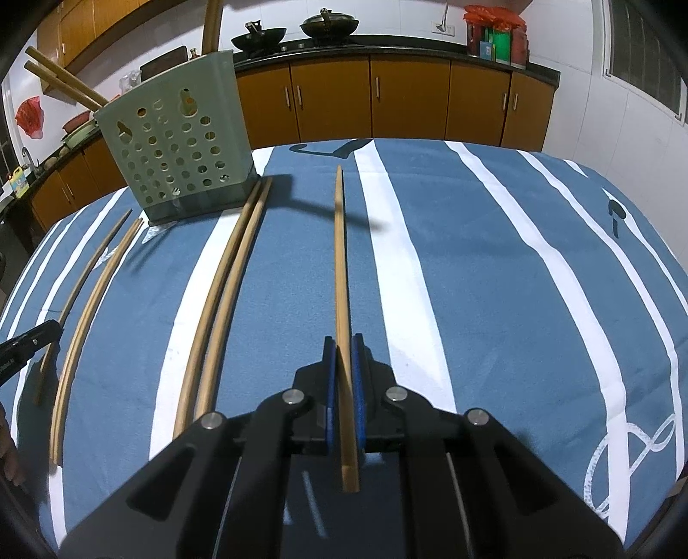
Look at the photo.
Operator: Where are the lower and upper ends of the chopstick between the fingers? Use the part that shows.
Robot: (349, 492) and (337, 165)
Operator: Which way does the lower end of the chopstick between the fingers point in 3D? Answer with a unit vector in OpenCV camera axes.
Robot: x=0.03, y=0.76, z=-0.65
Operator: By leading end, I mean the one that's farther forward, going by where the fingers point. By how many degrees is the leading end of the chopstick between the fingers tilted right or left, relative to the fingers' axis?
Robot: 2° left
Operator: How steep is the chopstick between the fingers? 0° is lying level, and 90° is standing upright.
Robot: 0°
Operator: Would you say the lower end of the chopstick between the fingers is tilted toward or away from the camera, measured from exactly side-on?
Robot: Toward the camera
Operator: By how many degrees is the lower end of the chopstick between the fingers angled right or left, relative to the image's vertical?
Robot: 2° right
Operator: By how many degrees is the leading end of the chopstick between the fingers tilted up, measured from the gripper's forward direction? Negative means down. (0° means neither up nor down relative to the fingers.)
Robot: 35
